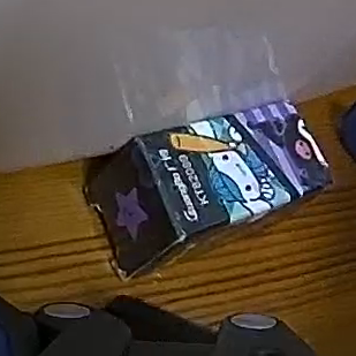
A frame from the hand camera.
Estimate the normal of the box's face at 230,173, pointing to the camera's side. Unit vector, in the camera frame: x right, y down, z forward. x=0.48, y=-0.49, z=-0.73
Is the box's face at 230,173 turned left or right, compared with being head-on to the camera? Right.
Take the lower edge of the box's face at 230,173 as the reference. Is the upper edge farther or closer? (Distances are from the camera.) Farther.
